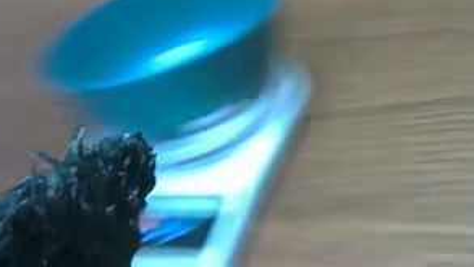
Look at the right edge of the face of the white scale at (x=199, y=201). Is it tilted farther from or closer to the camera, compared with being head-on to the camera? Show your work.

Normal (right, down, forward): (-0.34, -0.68, -0.65)
Result: Closer.

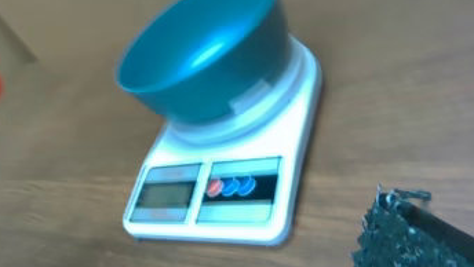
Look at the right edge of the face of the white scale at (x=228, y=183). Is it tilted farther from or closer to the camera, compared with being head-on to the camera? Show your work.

Normal (right, down, forward): (-0.50, -0.58, -0.64)
Result: Closer.

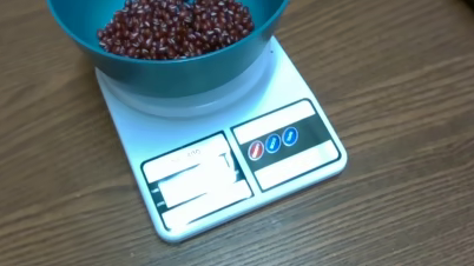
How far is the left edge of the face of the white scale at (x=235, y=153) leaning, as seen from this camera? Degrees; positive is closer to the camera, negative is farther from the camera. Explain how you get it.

Normal (right, down, forward): (0.08, -0.41, -0.91)
Result: 4

